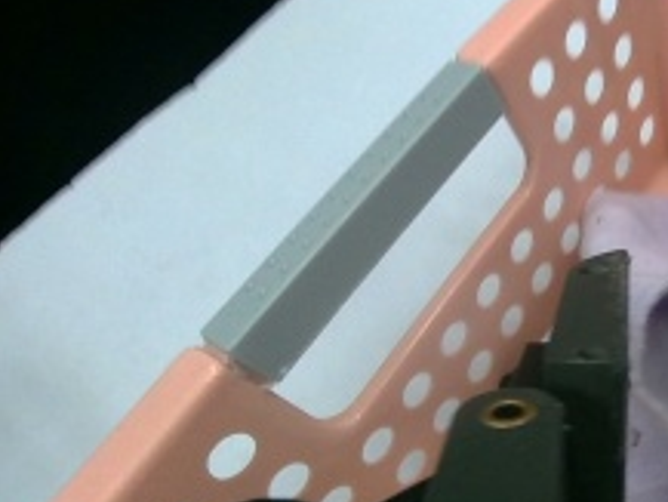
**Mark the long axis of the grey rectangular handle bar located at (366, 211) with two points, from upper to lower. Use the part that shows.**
(486, 73) and (235, 362)

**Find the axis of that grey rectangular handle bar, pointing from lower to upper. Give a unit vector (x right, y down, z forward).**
x=0.61, y=-0.77, z=0.15

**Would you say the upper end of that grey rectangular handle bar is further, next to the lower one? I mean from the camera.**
yes

